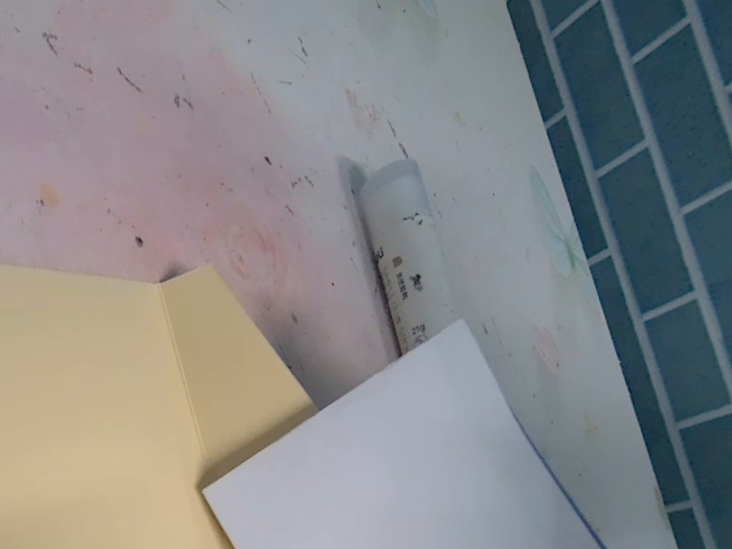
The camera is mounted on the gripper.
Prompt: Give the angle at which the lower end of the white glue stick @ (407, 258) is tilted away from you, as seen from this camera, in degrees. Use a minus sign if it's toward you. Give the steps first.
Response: Ends: lower (429, 343); upper (384, 167)
Axis, upper to lower (right, down, forward): [0.30, 0.87, -0.40]
Result: -23

